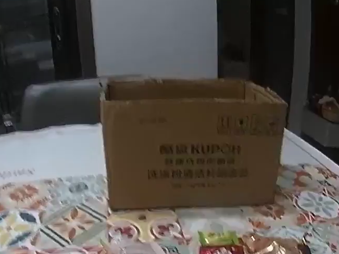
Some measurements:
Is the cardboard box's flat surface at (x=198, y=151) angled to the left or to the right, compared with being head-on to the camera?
To the right.
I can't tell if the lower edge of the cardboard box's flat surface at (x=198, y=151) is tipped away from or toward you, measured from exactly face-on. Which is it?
Away from me.
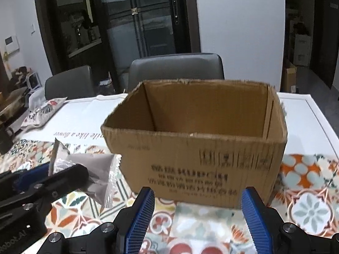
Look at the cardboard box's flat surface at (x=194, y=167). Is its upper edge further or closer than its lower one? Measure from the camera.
Closer.
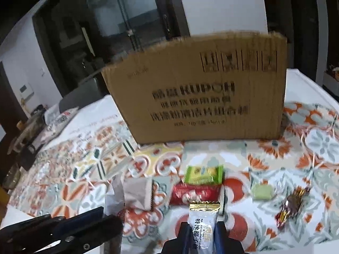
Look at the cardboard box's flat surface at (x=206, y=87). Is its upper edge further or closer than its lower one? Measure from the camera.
Closer.
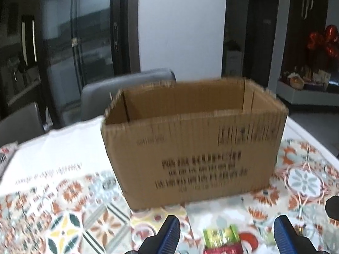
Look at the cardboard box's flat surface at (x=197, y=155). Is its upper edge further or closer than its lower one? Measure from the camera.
Closer.
